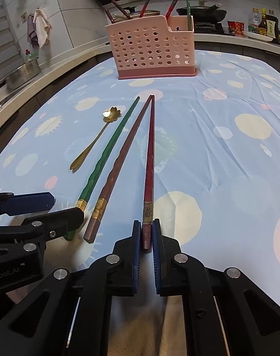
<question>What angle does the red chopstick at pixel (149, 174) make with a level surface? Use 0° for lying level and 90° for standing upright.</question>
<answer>1 degree</answer>
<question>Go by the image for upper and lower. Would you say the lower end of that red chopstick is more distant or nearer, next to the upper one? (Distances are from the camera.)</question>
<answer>nearer</answer>
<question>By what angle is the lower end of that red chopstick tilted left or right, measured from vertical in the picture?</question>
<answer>3 degrees left</answer>
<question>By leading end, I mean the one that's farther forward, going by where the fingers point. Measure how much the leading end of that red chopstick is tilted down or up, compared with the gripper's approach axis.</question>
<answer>39 degrees up</answer>
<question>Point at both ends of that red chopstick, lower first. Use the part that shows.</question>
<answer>(145, 252) and (153, 96)</answer>
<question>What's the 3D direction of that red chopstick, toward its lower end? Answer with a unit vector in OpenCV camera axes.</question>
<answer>(-0.07, 0.78, -0.62)</answer>
